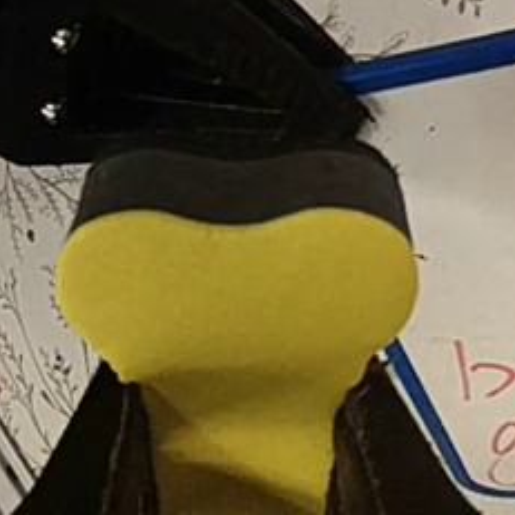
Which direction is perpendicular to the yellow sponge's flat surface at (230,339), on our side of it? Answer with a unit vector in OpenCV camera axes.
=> [0.01, 0.57, -0.82]
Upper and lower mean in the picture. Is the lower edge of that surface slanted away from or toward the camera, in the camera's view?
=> Away from the camera
